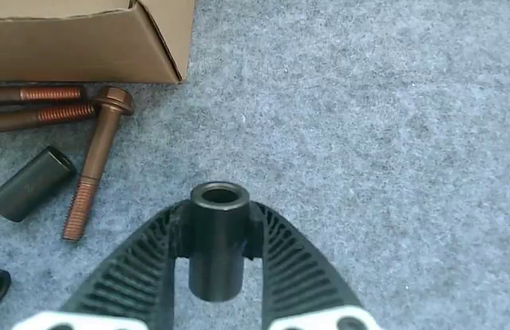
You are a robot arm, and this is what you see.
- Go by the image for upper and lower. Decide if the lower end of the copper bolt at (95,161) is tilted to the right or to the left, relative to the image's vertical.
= To the left
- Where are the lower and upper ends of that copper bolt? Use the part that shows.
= (70,240) and (119,88)
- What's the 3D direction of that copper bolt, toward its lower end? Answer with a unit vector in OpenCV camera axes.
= (-0.21, 0.97, -0.16)
